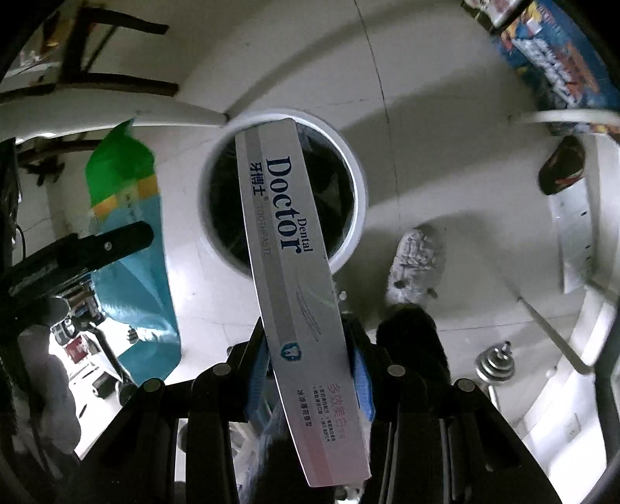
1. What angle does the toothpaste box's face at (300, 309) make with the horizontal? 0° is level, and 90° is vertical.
33°
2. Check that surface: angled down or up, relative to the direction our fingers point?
Up
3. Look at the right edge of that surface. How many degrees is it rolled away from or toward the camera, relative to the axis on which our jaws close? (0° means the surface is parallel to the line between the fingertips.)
0°
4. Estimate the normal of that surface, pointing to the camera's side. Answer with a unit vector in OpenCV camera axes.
[0.02, -0.17, -0.99]
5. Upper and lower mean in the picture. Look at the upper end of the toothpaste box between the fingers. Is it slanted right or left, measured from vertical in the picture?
Left
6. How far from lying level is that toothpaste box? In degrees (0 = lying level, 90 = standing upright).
24°
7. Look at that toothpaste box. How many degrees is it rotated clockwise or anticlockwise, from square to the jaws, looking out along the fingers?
12° anticlockwise
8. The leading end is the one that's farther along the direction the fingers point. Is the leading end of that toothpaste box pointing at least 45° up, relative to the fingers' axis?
Yes
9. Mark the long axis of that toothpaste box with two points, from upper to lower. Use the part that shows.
(268, 121) and (339, 488)
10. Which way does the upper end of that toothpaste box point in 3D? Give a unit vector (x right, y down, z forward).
[-0.19, -0.97, 0.17]
